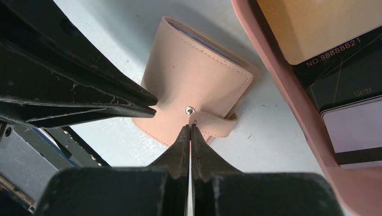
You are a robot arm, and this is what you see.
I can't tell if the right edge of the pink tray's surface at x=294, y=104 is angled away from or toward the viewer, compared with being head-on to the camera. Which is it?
away
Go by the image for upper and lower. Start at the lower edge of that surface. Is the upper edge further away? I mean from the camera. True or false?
true
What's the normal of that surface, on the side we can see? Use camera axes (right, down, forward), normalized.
[0.69, -0.30, -0.65]
